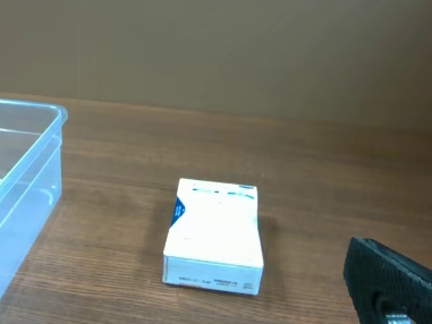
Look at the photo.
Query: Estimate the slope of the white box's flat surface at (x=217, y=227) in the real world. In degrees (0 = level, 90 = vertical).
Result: 2 degrees
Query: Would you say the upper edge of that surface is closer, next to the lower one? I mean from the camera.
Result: no
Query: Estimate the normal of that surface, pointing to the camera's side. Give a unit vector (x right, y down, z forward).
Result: (0.12, -0.83, -0.55)
